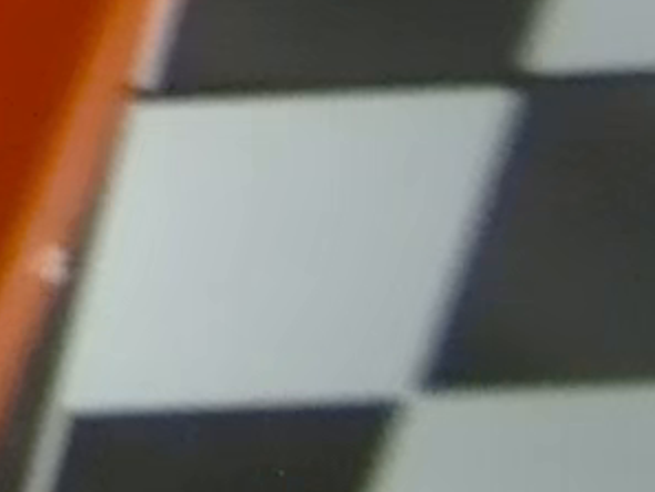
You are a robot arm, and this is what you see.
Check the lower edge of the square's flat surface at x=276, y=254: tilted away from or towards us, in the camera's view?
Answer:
Away from us.
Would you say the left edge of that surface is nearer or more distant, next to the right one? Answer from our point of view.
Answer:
Nearer.
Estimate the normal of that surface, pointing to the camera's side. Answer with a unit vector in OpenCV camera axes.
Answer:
[0.59, 0.60, -0.54]
